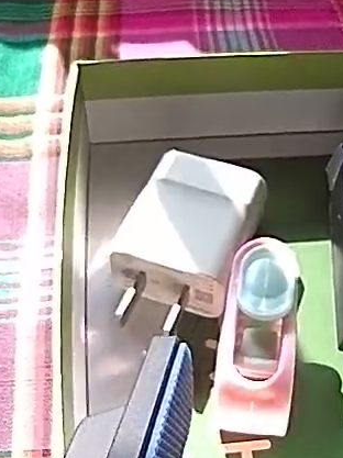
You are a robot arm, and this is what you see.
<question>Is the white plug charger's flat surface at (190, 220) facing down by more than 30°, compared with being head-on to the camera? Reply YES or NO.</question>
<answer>NO</answer>
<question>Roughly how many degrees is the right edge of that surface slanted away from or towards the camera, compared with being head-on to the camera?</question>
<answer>towards by 2°</answer>
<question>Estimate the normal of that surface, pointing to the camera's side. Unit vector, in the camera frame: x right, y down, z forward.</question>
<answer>[-0.05, -0.61, -0.79]</answer>
